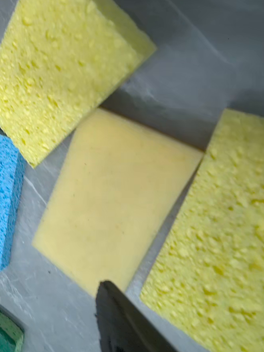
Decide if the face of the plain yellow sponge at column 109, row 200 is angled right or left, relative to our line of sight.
left
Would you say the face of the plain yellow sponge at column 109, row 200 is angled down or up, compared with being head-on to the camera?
down
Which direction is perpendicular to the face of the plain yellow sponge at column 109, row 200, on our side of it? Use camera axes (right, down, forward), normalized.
(-0.24, 0.18, -0.95)
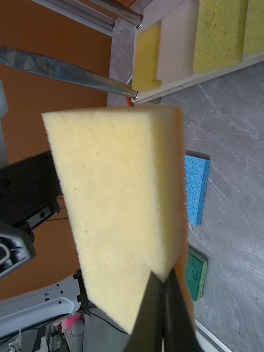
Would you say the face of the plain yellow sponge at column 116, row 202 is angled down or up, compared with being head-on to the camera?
down
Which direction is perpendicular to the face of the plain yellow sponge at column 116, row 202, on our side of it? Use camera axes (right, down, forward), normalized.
(-0.68, 0.35, -0.64)
